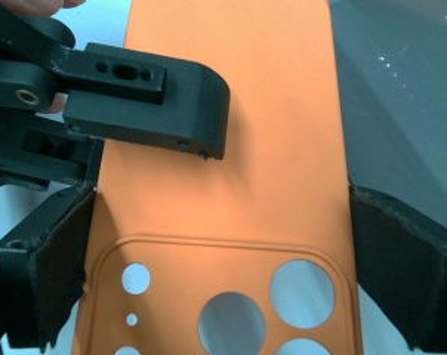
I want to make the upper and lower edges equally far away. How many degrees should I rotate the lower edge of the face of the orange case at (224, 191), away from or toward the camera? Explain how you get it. Normal (right, down, forward): (0.10, -0.35, -0.93)
Result: turn it 18° away from the camera
